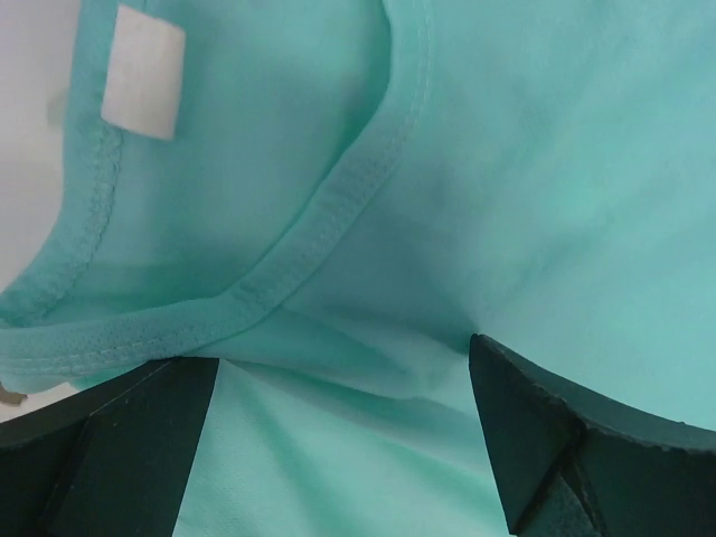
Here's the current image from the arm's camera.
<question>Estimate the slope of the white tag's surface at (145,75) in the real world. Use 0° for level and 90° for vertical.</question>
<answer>2°</answer>
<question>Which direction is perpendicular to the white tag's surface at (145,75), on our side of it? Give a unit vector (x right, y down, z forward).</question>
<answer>[0.11, 0.40, -0.91]</answer>
